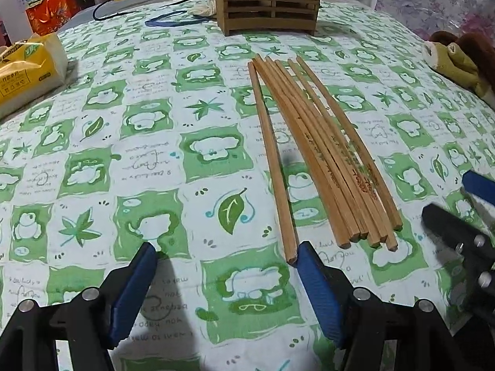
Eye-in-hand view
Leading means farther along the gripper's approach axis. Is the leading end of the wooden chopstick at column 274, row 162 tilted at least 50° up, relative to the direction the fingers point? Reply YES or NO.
NO

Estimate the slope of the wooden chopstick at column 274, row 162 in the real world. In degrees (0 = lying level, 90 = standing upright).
0°

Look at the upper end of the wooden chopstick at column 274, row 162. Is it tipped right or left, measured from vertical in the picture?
left

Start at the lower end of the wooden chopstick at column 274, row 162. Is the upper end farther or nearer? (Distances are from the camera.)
farther

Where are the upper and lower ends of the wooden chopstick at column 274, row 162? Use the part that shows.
column 249, row 62 and column 292, row 263

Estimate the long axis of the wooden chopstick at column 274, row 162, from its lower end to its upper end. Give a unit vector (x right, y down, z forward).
x=-0.10, y=-0.83, z=0.55

